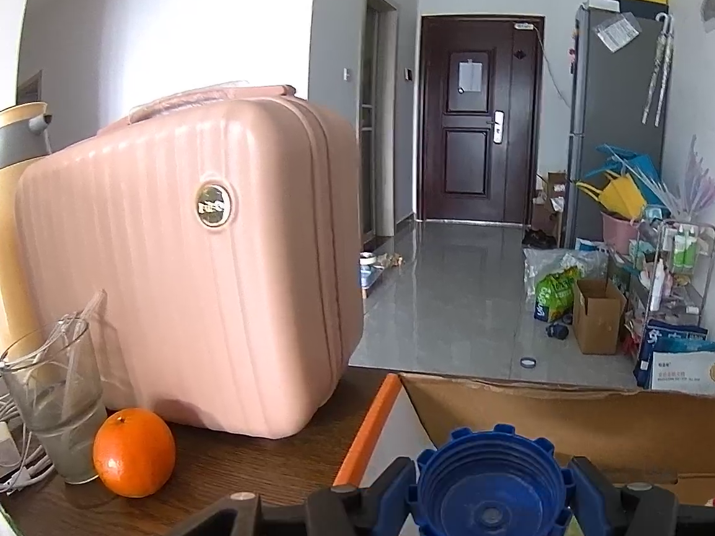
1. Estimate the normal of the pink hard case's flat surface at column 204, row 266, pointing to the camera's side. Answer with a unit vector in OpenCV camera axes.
[-0.28, 0.32, -0.90]
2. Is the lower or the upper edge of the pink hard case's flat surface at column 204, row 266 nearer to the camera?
upper
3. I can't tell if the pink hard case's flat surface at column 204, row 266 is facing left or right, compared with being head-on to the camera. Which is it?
left
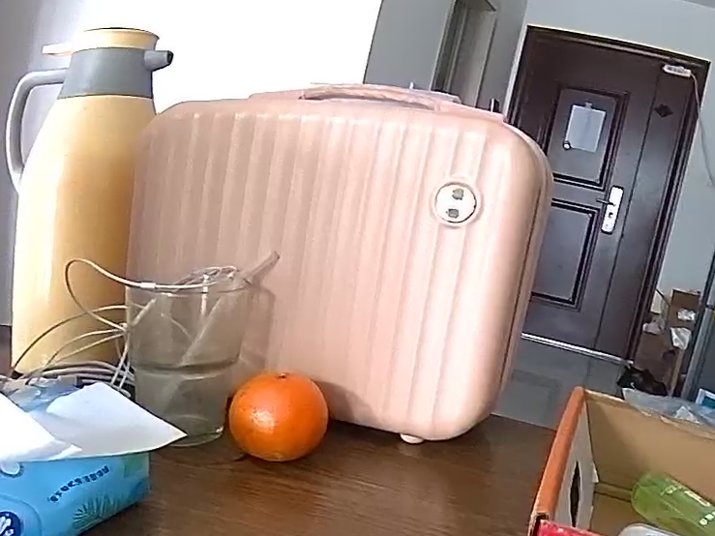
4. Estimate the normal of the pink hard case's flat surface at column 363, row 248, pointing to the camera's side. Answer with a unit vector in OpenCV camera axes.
[-0.33, 0.09, -0.94]
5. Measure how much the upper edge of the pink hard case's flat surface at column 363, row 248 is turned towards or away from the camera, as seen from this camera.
towards by 4 degrees
